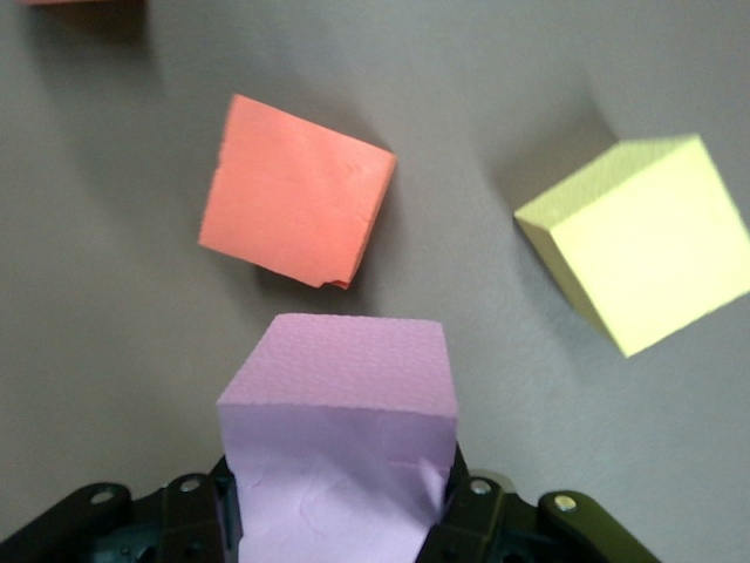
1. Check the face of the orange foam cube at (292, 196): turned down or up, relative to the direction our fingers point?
down
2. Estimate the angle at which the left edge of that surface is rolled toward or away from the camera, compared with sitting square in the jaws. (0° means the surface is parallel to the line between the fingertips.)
away by 2 deg
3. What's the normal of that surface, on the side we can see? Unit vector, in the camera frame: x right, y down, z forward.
(-0.05, 0.28, -0.96)
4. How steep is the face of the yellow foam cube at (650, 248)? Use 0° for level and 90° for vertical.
2 deg
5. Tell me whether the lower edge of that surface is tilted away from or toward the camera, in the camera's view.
away
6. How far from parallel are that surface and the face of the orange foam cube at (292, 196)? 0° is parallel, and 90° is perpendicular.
2 deg
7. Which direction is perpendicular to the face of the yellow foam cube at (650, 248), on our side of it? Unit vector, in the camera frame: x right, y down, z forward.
(-0.08, 0.27, -0.96)
